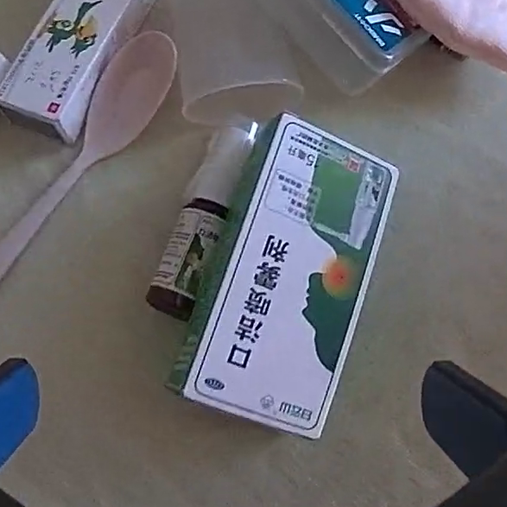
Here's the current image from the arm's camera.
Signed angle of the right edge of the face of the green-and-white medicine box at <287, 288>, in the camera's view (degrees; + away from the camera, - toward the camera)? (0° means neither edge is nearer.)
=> 22
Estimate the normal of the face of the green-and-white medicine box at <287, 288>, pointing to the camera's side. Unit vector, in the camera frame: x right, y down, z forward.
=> x=0.32, y=-0.12, z=-0.94
